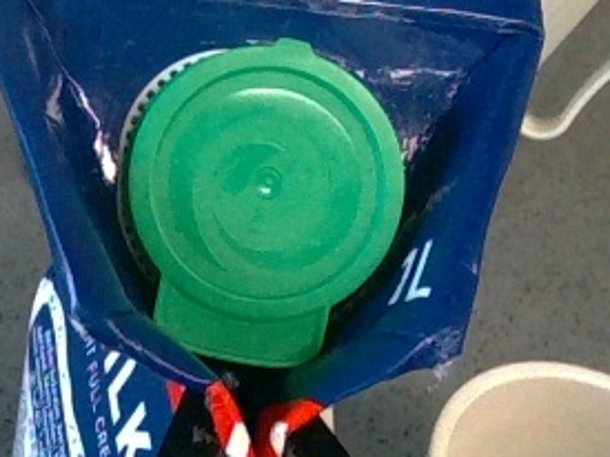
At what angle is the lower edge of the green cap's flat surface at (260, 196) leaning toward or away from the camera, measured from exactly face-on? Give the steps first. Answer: Normal (right, down, forward): x=0.15, y=0.04, z=-0.99
Result: 0 deg
